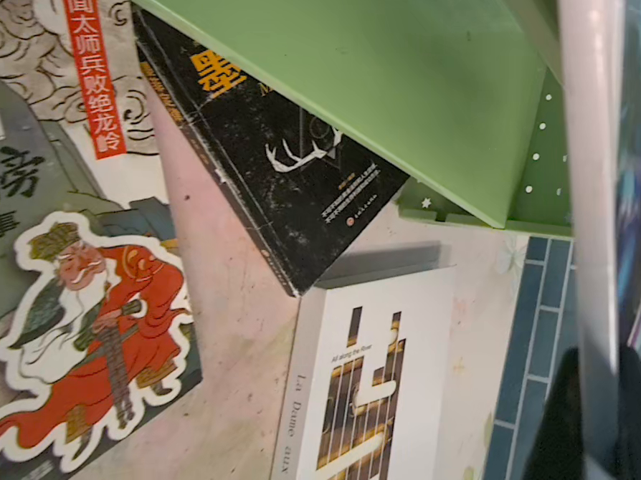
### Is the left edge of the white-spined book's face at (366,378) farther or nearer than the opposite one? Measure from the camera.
Nearer.

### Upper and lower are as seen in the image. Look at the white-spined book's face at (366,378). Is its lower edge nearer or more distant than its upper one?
More distant.

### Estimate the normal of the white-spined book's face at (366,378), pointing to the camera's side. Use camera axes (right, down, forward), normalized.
x=0.68, y=0.15, z=-0.72

